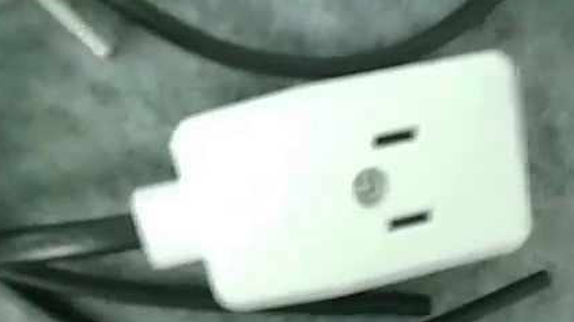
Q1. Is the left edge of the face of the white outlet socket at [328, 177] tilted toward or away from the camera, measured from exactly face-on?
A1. toward

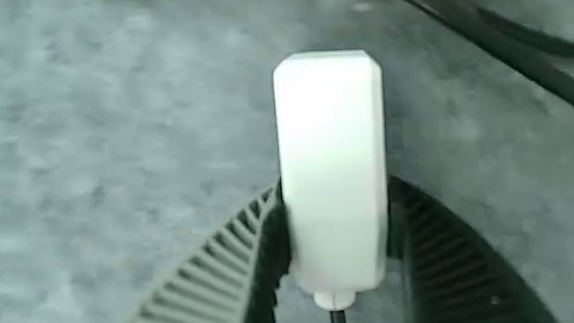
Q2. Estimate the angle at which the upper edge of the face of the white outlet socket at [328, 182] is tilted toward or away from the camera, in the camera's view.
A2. toward by 21°

